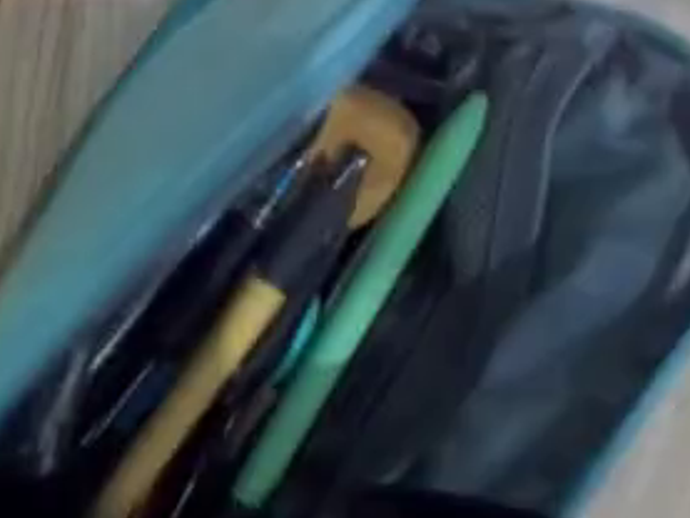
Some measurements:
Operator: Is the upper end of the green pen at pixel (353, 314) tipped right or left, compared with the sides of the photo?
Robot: right
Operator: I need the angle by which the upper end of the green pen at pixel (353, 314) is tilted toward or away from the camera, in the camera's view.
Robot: away by 4 deg
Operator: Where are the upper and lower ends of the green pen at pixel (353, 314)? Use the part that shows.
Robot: (481, 93) and (241, 506)
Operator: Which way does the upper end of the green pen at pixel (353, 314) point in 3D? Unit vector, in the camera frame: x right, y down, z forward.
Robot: [0.46, -0.88, 0.11]
